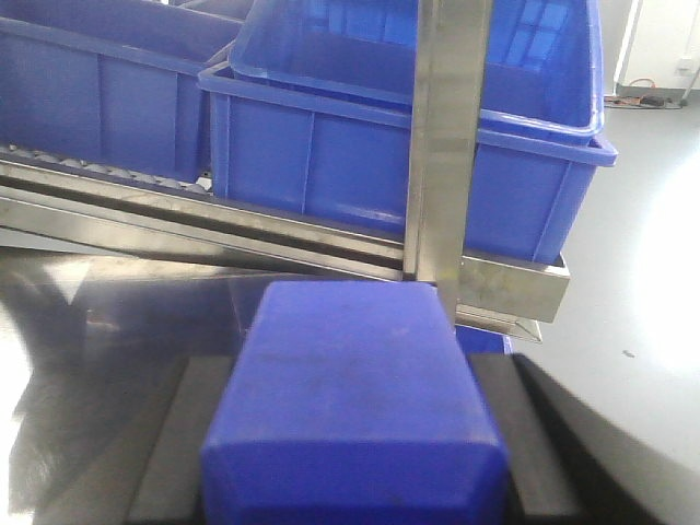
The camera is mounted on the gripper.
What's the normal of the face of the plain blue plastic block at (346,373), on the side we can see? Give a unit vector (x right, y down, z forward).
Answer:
x=-0.03, y=-0.92, z=-0.40
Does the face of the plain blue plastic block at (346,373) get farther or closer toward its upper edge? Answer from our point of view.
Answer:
Farther.
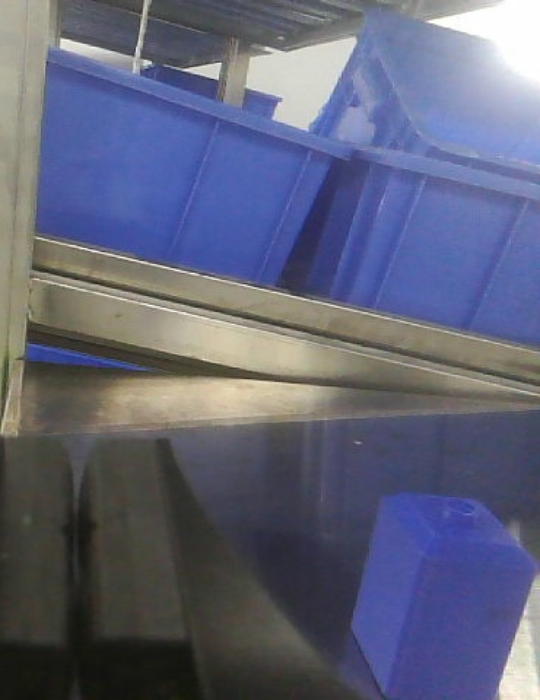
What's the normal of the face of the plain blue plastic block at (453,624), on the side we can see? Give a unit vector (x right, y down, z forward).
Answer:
x=0.20, y=0.32, z=-0.92
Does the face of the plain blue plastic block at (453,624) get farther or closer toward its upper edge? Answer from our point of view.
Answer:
Closer.
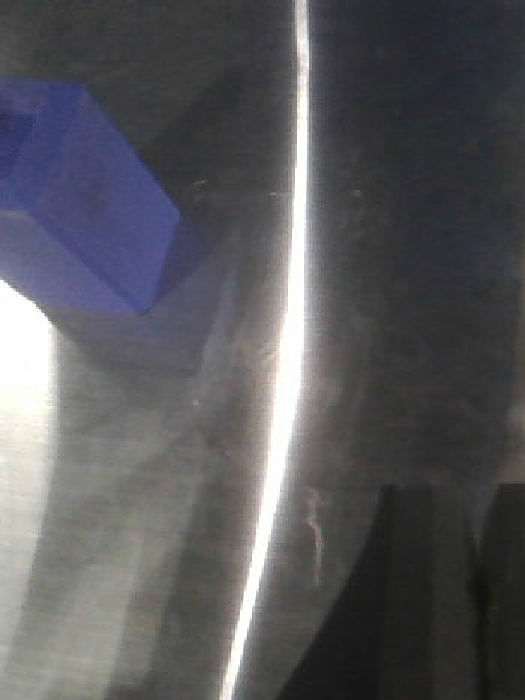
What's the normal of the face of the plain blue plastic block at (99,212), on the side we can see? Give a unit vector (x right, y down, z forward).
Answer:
x=0.91, y=0.07, z=-0.41
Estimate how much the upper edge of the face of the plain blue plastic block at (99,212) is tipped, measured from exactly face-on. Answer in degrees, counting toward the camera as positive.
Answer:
1
